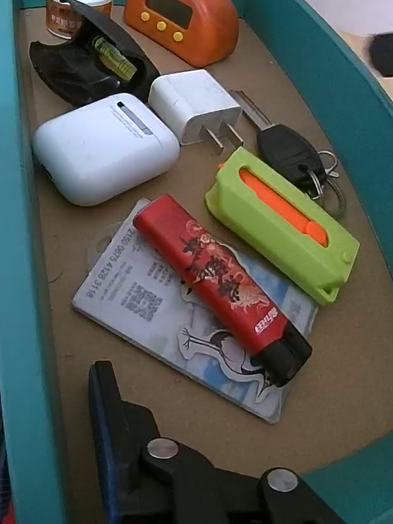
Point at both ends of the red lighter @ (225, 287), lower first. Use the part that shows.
(296, 374) and (148, 203)
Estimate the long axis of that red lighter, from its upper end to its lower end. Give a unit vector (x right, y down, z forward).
[0.67, 0.73, -0.14]
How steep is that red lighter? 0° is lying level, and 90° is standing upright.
0 degrees
